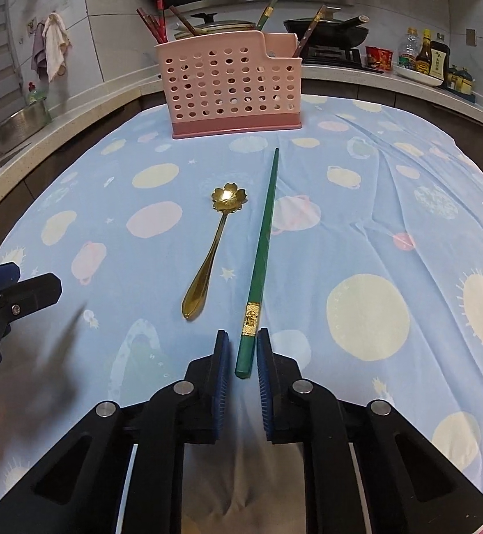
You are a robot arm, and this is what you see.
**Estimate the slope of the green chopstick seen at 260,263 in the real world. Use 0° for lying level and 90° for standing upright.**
1 deg

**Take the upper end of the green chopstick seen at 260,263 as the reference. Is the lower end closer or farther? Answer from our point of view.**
closer

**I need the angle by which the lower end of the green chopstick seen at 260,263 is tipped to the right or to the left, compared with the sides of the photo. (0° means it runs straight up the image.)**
9 deg to the left

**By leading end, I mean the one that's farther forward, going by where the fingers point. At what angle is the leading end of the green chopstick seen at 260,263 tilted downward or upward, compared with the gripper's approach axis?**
38 deg upward

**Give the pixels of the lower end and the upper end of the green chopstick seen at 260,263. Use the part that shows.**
241,378 and 277,148

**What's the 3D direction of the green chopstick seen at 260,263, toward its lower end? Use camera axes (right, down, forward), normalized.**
x=-0.17, y=0.76, z=-0.63

